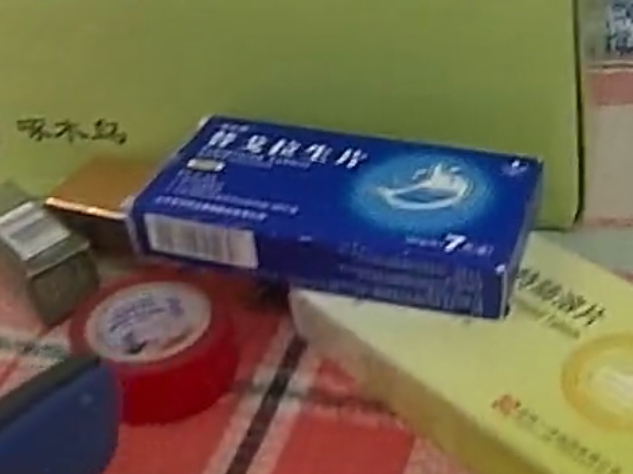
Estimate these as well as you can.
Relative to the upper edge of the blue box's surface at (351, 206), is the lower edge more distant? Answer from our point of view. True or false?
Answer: False
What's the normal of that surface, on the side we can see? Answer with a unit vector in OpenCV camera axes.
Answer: x=-0.09, y=-0.80, z=-0.60
